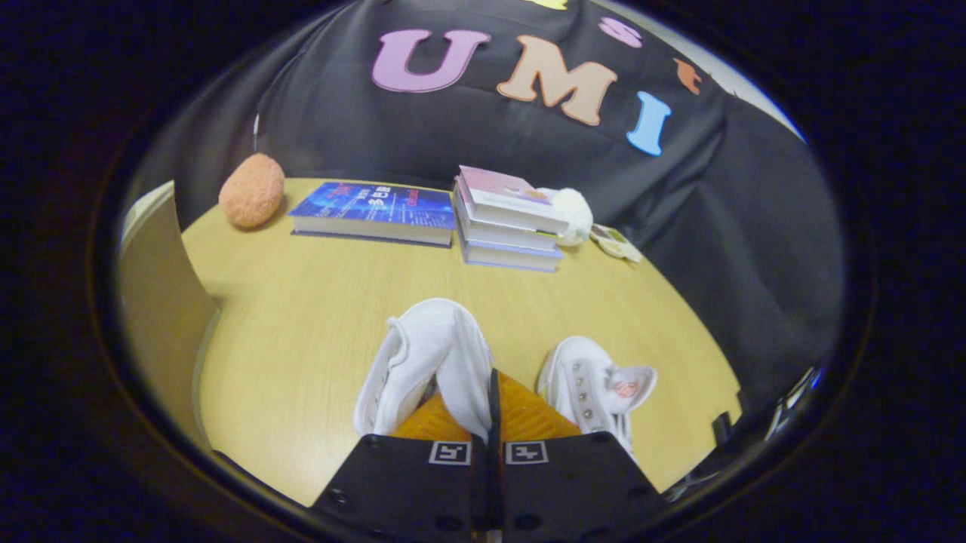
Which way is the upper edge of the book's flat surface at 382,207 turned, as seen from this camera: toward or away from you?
away
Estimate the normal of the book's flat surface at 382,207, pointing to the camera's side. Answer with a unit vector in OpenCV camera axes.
[0.27, -0.75, -0.60]
